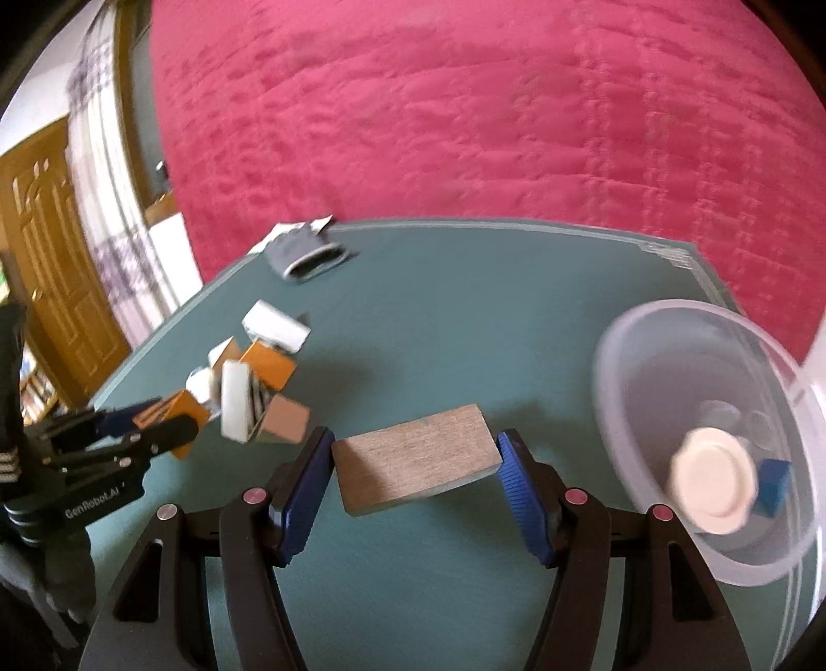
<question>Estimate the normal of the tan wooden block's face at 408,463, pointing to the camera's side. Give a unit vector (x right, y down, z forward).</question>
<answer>x=-0.01, y=-0.62, z=-0.79</answer>
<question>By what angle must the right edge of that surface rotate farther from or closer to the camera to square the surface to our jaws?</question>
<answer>Turn it farther from the camera by 1 deg.</answer>
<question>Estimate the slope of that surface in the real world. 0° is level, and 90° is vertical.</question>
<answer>16 deg.</answer>
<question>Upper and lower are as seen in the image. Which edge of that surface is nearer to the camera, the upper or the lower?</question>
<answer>Lower.</answer>
